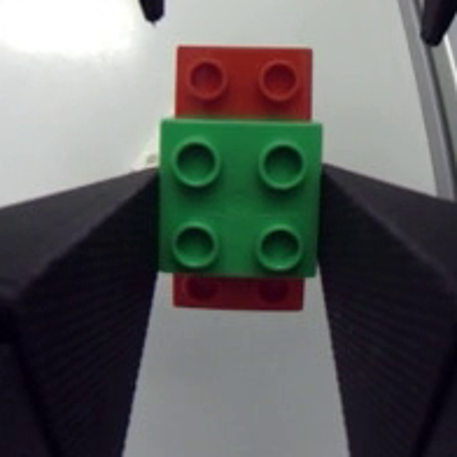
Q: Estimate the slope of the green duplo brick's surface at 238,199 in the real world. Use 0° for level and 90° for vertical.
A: 26°.
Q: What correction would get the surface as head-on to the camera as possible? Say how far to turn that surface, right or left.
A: 0°.
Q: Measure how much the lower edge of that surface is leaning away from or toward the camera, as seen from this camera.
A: 7° away from the camera.
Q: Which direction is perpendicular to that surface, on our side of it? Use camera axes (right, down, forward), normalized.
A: x=-0.03, y=0.17, z=-0.98
